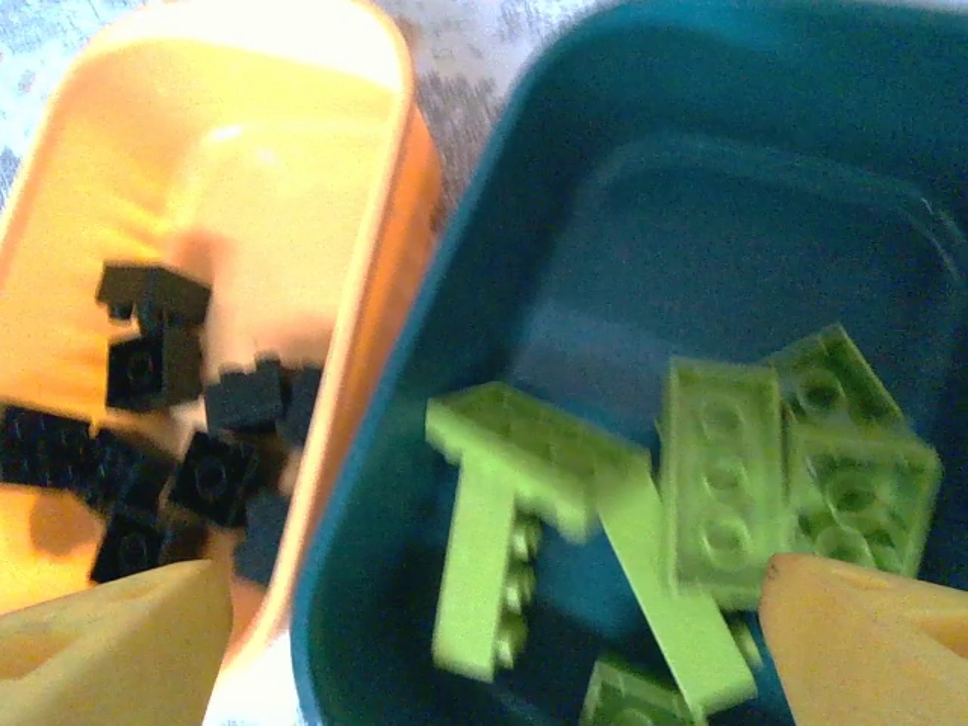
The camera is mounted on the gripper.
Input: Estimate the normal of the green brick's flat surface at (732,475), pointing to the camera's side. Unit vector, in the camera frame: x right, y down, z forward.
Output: [-0.18, -0.34, -0.92]
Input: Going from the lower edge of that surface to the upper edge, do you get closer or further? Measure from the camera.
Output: further
